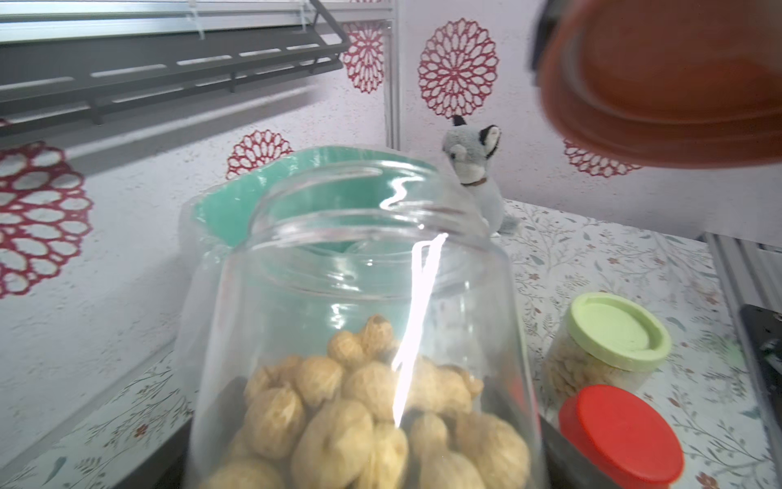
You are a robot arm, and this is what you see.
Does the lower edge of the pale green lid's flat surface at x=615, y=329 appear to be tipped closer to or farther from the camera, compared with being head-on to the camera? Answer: Closer to the camera.
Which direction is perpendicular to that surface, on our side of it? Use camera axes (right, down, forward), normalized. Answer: x=0.02, y=-0.77, z=-0.64
